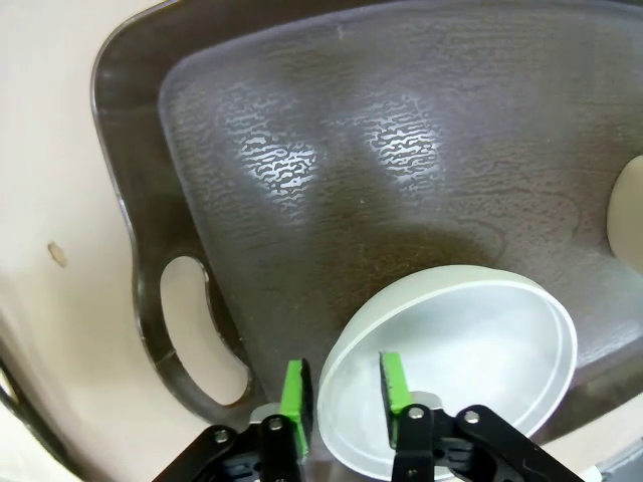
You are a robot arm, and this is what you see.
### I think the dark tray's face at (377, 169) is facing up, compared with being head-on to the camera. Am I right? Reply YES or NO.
NO

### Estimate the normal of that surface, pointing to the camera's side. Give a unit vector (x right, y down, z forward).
(0.01, 0.33, -0.94)

